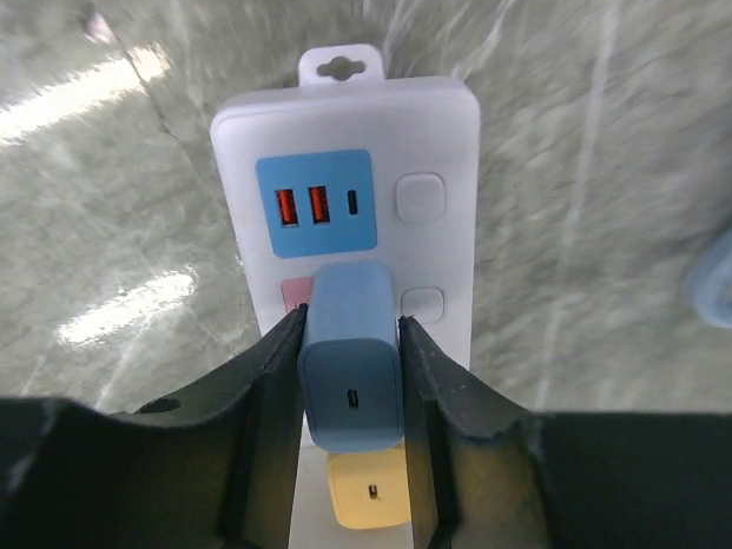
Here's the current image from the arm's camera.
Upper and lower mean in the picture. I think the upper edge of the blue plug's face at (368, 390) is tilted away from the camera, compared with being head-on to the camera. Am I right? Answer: no
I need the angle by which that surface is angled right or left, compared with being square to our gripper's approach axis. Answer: right by 3 degrees
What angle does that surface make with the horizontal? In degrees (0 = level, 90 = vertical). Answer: 14 degrees
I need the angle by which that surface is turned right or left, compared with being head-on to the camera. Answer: right by 2 degrees
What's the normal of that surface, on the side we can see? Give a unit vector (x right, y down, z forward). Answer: x=0.02, y=0.43, z=-0.90
